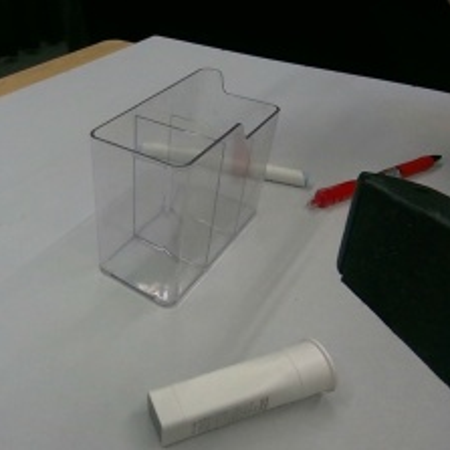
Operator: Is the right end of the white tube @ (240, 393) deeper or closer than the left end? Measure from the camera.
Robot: deeper
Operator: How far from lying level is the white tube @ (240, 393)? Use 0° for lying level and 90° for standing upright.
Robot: 2 degrees
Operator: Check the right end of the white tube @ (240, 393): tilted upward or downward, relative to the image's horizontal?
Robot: up
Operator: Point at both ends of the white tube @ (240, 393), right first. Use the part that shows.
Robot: (331, 361) and (153, 422)
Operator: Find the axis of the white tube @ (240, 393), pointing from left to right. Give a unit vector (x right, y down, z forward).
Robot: (0.88, -0.25, 0.41)
